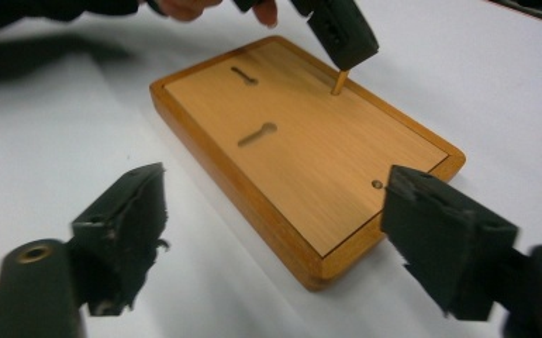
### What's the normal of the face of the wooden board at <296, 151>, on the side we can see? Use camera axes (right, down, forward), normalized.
[0.06, -0.61, -0.79]

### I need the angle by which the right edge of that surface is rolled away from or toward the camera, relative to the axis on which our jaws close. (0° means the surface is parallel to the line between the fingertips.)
Toward the camera by 1 deg.

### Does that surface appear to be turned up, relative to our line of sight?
Yes.

